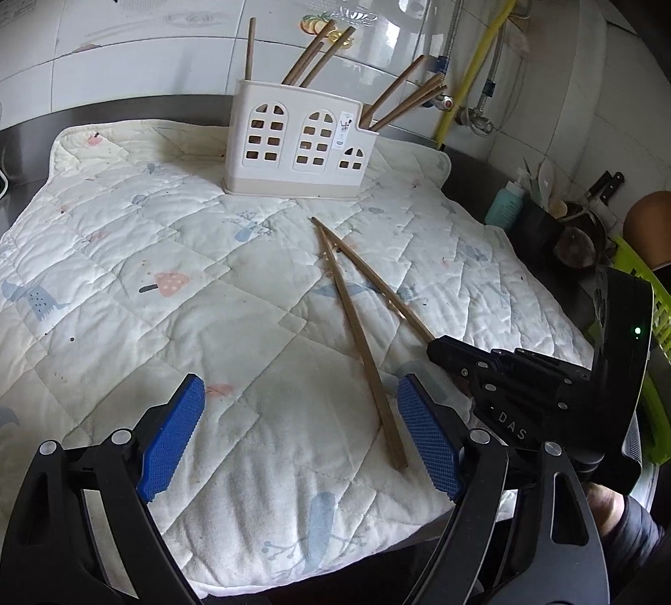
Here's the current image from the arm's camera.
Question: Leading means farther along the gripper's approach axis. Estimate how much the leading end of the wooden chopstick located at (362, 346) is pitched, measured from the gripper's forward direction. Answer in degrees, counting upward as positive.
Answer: 30

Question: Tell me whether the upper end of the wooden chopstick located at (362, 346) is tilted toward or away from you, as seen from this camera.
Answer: Away.

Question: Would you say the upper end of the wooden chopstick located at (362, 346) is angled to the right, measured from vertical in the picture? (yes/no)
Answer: No.

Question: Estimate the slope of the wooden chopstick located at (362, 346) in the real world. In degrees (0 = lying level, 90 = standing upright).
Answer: 0°.

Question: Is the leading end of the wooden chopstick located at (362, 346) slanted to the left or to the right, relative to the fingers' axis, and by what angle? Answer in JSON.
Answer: {"direction": "left", "degrees": 10}

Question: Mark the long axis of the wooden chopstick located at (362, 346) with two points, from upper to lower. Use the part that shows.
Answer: (317, 224) and (401, 469)

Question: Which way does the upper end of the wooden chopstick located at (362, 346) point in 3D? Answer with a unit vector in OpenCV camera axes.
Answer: x=-0.23, y=-0.71, z=0.67

